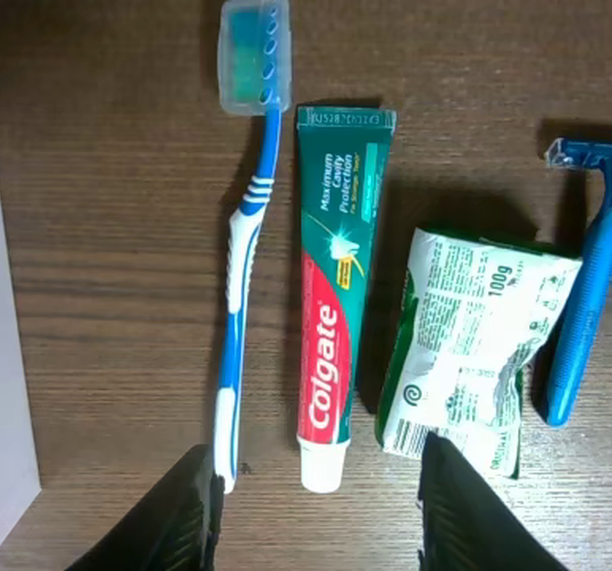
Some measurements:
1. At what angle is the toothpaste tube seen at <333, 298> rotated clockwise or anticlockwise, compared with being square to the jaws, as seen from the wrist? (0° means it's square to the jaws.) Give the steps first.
Ends: upper <345, 108>; lower <319, 492>
Axis, lower to upper (right, down, forward): (0.06, -0.99, -0.11)
Fingers: (-0.01, -0.42, 0.91)
Result: Clockwise by 3 degrees.
